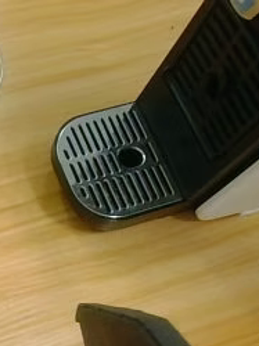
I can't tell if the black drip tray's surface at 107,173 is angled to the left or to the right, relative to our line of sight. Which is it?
To the right
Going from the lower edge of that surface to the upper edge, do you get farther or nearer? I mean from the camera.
Farther
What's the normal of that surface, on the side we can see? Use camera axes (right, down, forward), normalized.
x=0.46, y=-0.52, z=-0.71
